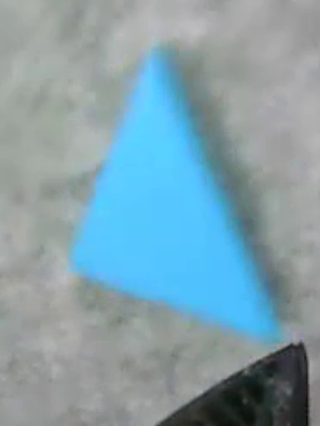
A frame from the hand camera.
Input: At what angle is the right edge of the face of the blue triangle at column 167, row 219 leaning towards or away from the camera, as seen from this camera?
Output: Towards the camera by 14°.
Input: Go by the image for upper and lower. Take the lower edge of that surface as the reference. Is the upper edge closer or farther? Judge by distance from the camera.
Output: Closer.
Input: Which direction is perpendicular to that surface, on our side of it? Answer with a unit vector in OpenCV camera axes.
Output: [-0.23, 0.37, -0.90]
